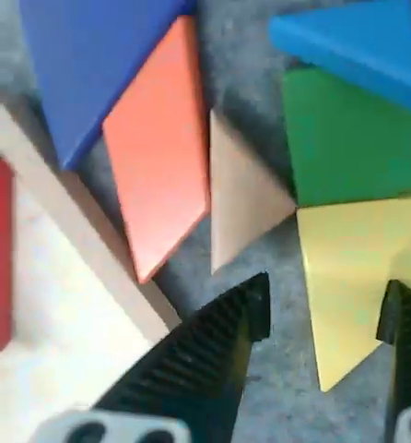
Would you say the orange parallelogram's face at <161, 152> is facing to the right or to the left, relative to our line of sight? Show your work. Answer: Normal (right, down, forward): (-0.28, 0.39, -0.88)
Result: Left
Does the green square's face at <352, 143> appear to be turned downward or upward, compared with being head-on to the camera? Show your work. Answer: Normal (right, down, forward): (-0.24, 0.41, -0.88)
Result: Down
